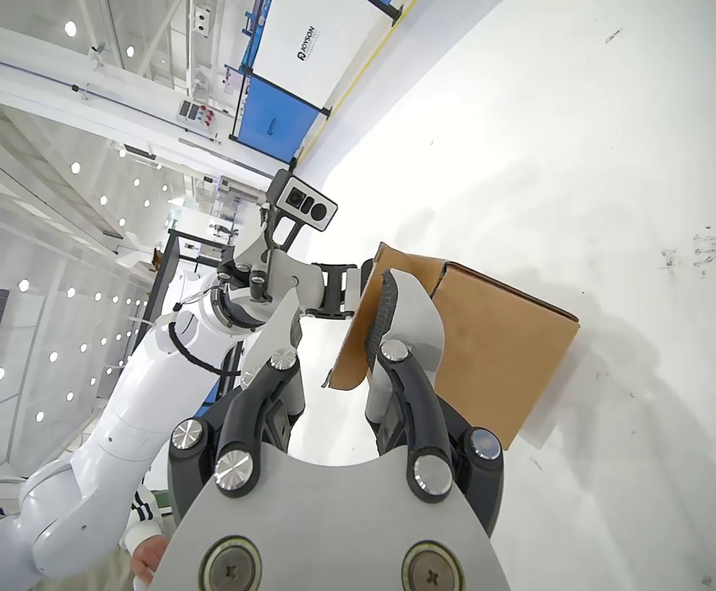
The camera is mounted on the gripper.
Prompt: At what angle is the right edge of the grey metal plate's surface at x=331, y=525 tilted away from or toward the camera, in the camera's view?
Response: 0°.

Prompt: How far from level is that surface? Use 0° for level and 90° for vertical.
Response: 67°.

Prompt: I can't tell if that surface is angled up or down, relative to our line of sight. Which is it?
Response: Up.

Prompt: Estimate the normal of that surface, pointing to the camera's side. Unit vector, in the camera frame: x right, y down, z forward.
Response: (0.05, -0.87, -0.50)

